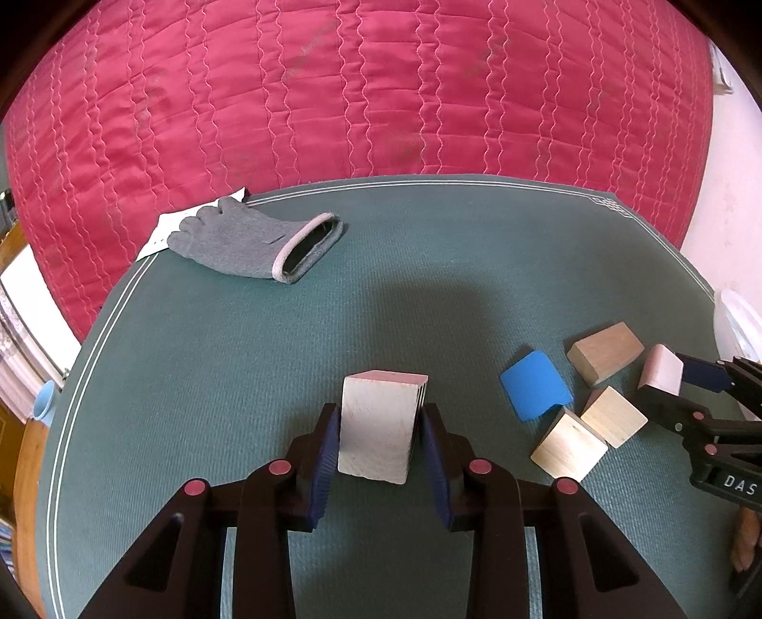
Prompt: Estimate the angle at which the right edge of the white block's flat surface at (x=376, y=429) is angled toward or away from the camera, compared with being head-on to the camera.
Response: 16 deg toward the camera.

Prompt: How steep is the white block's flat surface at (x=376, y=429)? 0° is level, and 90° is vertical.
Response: 39 deg.

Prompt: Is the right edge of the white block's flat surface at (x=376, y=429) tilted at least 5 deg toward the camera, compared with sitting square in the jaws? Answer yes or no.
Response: Yes.

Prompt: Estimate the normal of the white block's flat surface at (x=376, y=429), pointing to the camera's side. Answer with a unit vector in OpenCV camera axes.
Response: x=-0.25, y=-0.14, z=-0.96

